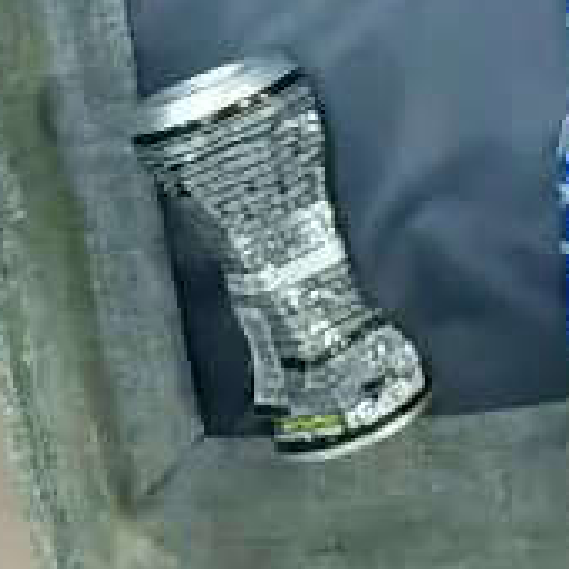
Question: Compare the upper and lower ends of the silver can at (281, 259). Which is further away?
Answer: lower

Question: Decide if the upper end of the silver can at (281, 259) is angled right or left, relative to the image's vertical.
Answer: left

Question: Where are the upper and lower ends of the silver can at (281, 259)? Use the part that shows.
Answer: (200, 72) and (362, 447)

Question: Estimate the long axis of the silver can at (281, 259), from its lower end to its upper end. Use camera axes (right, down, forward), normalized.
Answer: x=-0.38, y=-0.88, z=-0.28

